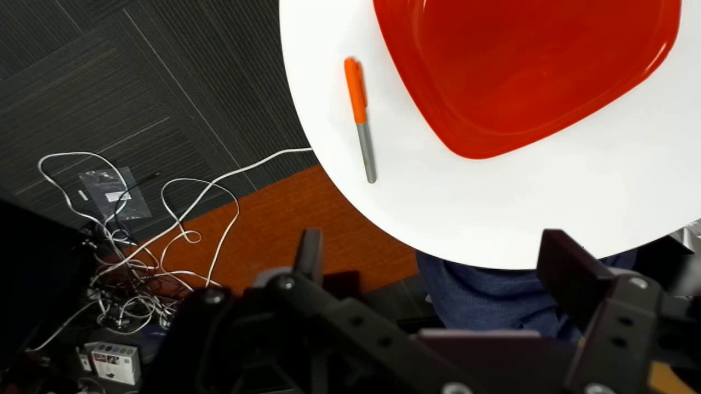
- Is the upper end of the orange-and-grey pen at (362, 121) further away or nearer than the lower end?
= nearer
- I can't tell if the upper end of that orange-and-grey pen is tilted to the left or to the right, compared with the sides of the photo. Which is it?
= left
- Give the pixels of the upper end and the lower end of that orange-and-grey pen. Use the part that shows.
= (350, 56) and (372, 183)
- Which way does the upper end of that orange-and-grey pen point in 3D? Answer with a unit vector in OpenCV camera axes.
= [-0.17, -0.79, -0.59]
